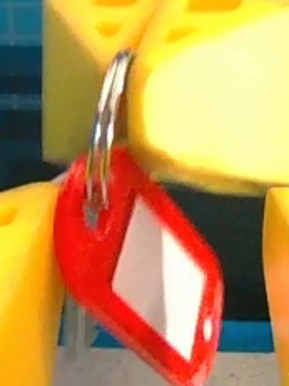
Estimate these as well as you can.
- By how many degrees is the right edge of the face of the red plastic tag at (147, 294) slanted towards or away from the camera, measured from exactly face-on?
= away from the camera by 52 degrees
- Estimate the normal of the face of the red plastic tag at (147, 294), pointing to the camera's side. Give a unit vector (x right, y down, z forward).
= x=0.77, y=0.07, z=-0.63
